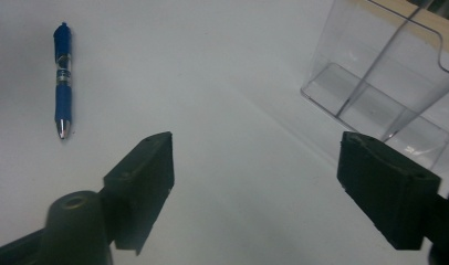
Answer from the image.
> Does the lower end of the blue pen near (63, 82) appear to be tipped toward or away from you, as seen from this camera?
Toward me.
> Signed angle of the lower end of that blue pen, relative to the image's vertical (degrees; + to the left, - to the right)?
0
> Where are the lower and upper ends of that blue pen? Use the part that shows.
(63, 138) and (63, 22)
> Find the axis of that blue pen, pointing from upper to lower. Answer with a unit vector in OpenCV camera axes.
(0.31, 0.83, -0.46)
